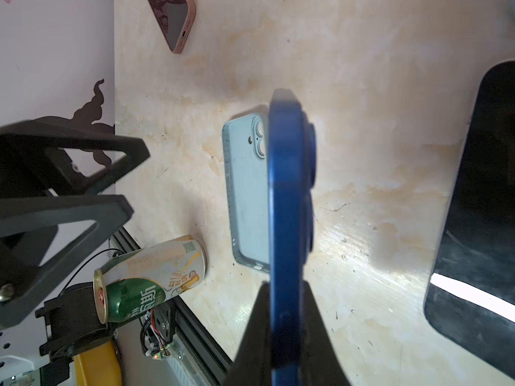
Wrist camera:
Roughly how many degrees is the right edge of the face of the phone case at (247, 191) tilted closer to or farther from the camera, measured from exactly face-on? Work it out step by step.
Normal (right, down, forward): [-0.75, 0.15, -0.65]
Result: closer by 51 degrees
